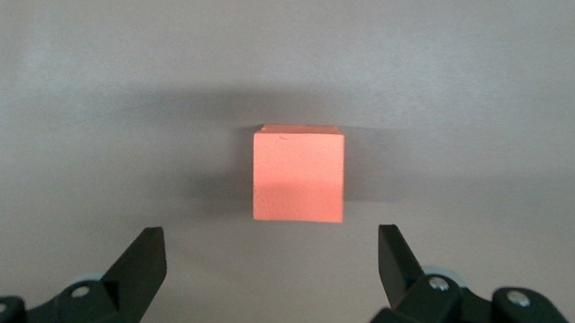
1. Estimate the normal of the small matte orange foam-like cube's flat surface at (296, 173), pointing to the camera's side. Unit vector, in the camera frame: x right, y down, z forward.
[-0.10, 0.19, -0.98]
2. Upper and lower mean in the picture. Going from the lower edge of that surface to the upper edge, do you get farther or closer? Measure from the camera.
closer
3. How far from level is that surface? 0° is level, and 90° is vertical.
1 degree
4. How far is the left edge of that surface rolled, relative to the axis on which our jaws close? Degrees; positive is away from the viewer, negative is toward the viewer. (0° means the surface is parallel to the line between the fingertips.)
5
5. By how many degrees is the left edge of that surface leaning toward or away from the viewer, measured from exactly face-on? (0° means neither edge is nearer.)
5 degrees away
